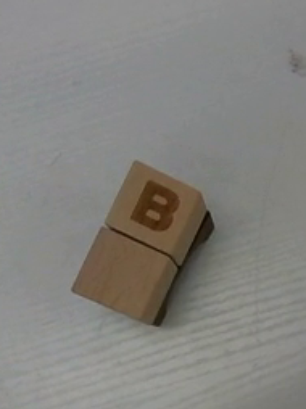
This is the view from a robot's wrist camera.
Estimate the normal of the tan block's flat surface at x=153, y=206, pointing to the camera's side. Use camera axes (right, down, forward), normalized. (-0.14, -0.26, -0.95)
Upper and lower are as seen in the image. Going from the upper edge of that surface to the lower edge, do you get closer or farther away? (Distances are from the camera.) Closer.
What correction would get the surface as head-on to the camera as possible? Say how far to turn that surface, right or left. Turn it right by 8 degrees.
